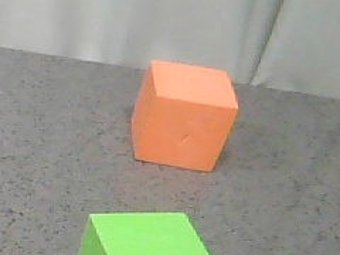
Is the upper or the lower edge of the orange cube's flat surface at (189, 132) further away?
lower
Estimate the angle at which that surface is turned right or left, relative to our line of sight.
right by 5°
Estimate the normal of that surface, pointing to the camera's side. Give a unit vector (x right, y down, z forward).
(0.06, 0.54, -0.84)
